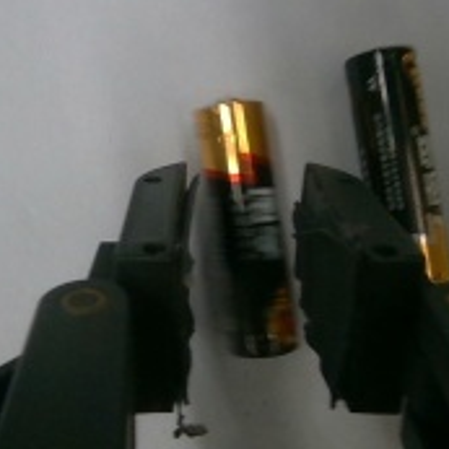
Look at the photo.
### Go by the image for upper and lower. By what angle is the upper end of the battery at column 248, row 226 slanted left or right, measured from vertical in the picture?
9° left

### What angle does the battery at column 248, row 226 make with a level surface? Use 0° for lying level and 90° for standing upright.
2°

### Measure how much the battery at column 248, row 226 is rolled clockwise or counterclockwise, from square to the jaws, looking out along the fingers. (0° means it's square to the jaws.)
10° counterclockwise

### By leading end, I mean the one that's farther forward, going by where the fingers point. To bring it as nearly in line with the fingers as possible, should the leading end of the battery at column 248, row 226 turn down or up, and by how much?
Turn it 69° down

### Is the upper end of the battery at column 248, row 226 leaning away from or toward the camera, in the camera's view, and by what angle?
2° toward

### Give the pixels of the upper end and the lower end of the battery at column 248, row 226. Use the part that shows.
column 229, row 100 and column 269, row 357

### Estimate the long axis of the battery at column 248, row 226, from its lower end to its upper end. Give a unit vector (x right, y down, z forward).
x=-0.15, y=-0.99, z=-0.02

